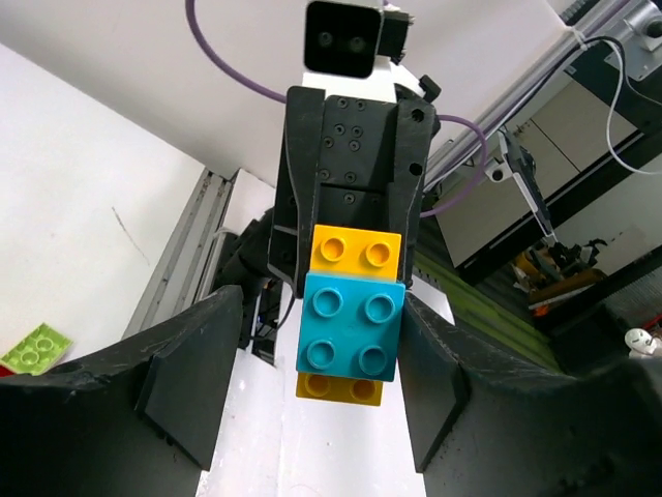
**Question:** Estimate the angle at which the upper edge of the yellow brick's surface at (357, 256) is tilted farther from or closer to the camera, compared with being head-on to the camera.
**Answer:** farther from the camera by 10 deg

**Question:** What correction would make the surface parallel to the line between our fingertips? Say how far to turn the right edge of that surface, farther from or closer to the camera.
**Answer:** turn it closer to the camera by 2 deg

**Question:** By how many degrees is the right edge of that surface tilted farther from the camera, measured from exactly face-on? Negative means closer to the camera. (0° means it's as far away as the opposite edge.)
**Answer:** 5

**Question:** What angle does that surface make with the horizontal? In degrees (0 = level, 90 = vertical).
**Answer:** 52 deg

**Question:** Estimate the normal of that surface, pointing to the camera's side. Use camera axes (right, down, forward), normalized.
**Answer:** [0.02, -0.19, -0.98]

